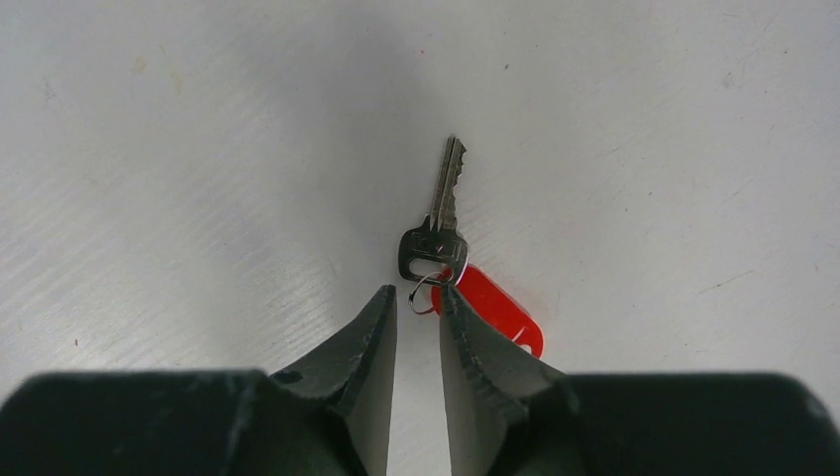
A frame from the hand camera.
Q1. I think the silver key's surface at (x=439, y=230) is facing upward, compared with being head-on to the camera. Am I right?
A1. no

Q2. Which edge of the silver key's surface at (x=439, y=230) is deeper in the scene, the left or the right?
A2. right

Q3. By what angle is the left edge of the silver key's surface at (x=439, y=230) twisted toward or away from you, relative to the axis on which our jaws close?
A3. toward by 6 degrees

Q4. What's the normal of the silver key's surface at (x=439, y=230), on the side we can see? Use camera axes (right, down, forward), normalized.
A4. [0.09, 0.17, -0.98]

